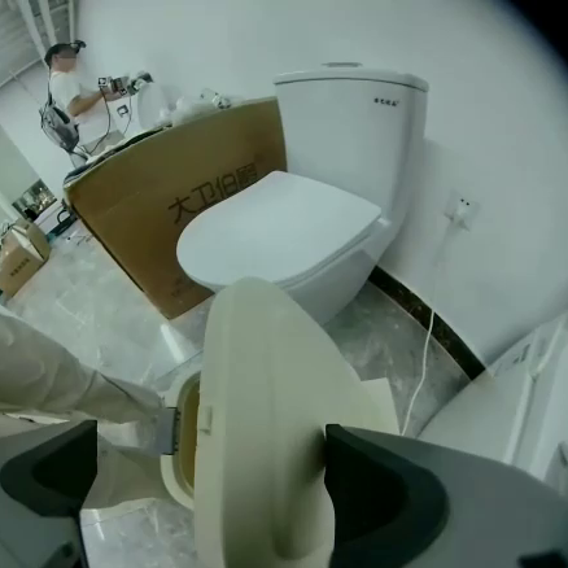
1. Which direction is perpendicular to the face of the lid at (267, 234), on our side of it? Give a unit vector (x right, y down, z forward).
x=-0.02, y=-0.63, z=-0.78
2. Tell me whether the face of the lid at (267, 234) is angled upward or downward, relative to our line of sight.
upward
